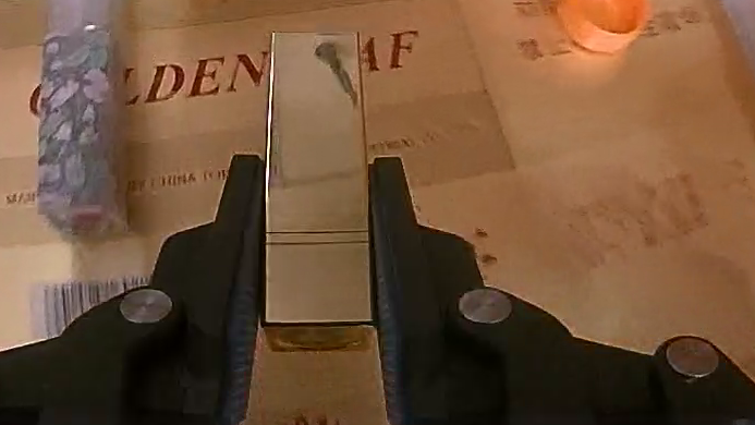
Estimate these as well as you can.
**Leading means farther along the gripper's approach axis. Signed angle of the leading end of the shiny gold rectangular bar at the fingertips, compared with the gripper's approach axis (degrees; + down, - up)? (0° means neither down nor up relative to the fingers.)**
-30

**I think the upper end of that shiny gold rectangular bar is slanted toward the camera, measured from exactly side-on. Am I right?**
nope

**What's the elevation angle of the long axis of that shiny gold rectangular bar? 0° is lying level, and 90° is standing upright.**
11°

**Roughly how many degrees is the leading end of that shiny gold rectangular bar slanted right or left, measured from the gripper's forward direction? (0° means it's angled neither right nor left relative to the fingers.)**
left by 2°

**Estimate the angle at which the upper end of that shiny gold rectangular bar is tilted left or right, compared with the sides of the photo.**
left by 2°

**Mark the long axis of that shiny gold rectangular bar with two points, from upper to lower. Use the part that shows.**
310,30 and 319,330

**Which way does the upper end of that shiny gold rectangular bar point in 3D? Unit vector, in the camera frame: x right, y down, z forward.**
x=-0.08, y=-0.89, z=0.44

